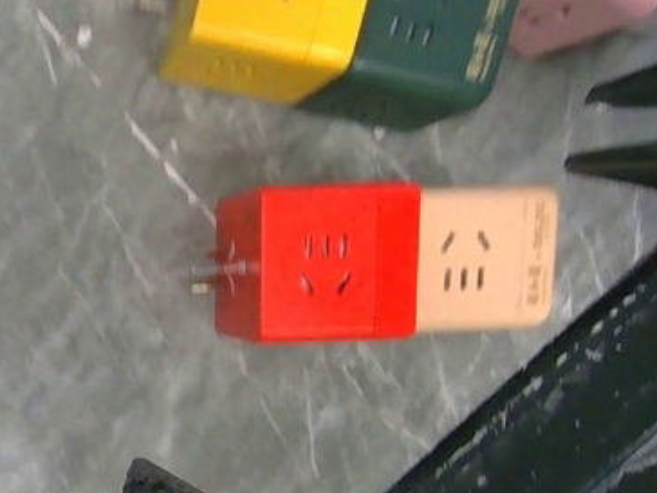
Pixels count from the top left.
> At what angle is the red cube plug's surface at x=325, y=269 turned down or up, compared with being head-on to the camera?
0°
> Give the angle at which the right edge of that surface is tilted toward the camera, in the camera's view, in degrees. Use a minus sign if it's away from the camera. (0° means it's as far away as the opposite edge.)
-23
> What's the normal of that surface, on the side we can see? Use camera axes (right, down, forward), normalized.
x=0.40, y=-0.03, z=-0.92
